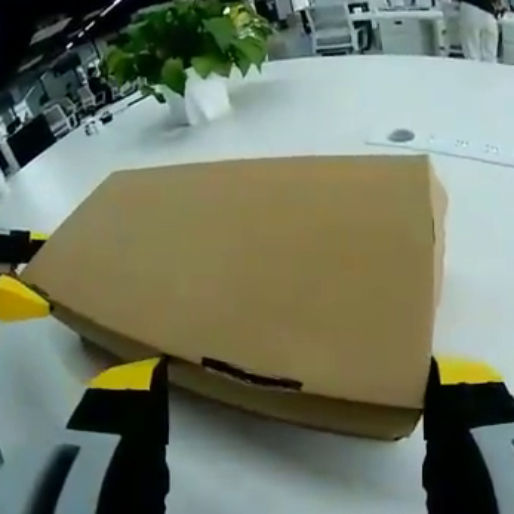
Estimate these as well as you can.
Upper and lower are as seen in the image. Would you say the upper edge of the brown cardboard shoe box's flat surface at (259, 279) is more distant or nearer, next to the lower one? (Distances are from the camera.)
more distant

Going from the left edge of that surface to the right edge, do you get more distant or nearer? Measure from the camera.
nearer

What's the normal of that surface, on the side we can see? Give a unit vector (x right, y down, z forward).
(-0.29, -0.67, -0.68)

